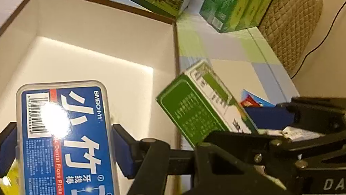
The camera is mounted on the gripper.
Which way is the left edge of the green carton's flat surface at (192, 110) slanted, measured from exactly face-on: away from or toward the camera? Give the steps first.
Normal (right, down, forward): [-0.27, 0.19, -0.94]
Result: away from the camera
